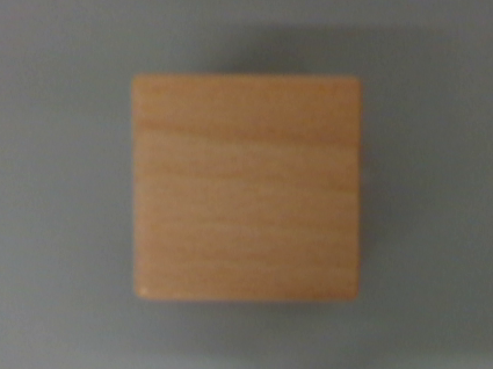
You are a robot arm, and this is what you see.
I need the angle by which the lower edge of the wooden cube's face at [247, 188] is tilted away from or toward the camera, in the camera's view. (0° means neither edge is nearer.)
3° toward the camera

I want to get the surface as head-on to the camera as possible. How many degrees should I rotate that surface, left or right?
Turn it 2° right

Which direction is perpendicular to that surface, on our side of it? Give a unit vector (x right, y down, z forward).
(-0.04, -0.06, -1.00)

